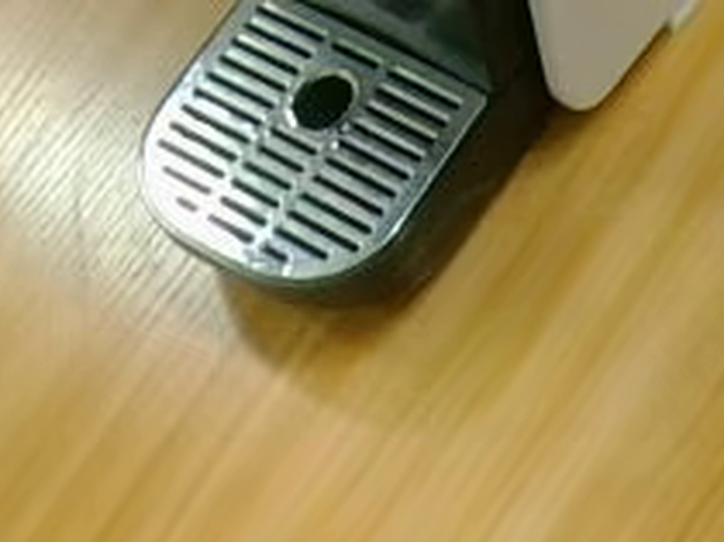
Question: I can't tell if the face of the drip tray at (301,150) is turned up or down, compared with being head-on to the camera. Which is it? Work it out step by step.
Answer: Normal (right, down, forward): x=-0.31, y=-0.60, z=-0.74
Result: up

